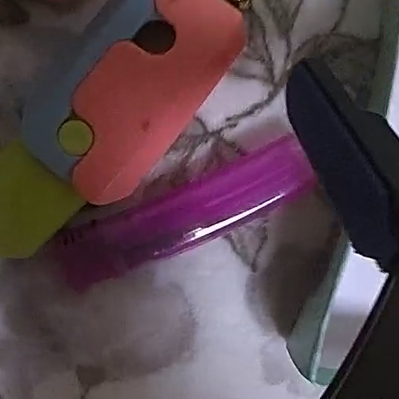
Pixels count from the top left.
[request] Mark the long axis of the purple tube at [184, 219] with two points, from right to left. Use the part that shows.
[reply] [307, 157] and [56, 266]
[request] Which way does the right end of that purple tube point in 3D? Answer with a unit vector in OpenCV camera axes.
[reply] [0.91, -0.42, 0.02]
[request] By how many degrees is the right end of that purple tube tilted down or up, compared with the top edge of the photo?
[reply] up by 23°
